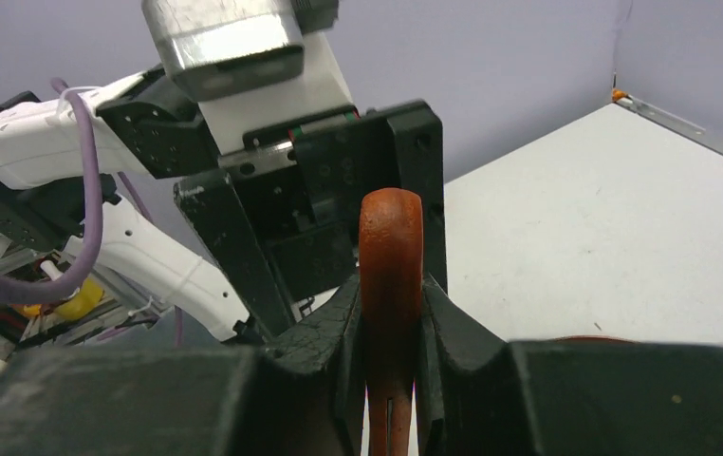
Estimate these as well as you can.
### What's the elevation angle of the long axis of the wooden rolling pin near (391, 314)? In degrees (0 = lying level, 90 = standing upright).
65°

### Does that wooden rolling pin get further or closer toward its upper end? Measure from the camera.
closer

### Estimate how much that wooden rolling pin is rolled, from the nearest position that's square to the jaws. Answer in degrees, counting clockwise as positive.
0

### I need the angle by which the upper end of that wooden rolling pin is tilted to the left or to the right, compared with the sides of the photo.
0°

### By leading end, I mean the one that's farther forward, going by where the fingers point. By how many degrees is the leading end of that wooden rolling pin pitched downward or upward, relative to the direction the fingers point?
63° up

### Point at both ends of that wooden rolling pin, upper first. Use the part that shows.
(390, 188) and (391, 455)

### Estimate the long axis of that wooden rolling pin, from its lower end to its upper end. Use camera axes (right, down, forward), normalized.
x=-0.03, y=-0.92, z=-0.39

